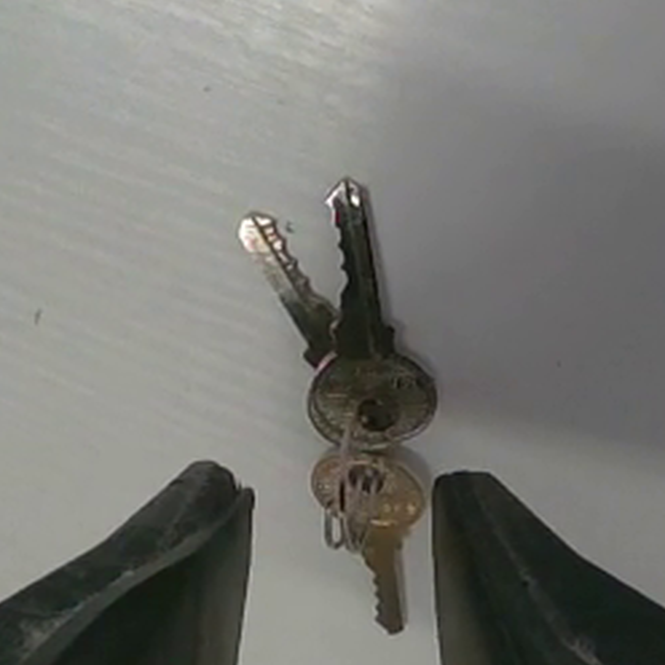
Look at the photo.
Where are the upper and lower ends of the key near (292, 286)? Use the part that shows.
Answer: (247, 216) and (336, 355)
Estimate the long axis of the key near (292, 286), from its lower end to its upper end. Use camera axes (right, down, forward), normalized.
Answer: (-0.51, -0.81, -0.28)
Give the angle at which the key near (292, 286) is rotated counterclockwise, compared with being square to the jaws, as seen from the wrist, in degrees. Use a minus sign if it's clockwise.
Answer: 34
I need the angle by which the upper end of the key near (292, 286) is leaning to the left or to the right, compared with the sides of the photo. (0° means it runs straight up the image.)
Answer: to the left by 32°
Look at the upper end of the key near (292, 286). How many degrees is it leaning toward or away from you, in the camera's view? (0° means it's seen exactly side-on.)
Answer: toward me by 13°
